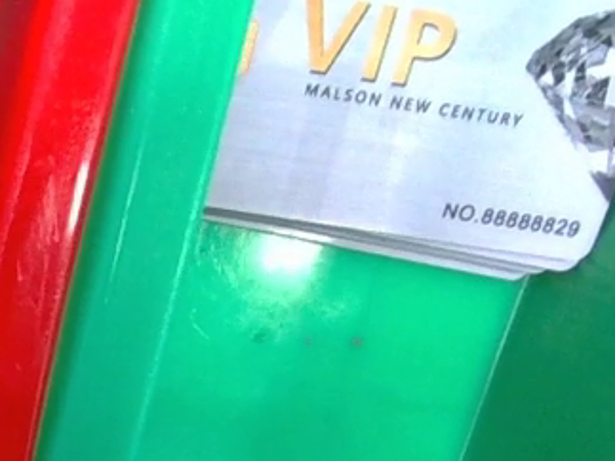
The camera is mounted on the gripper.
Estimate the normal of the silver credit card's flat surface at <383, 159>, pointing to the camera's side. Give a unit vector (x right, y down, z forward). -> x=0.46, y=0.07, z=-0.89
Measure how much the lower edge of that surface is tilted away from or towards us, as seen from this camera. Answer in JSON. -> {"direction": "none", "degrees": 0}
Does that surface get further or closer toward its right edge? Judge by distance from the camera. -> Further
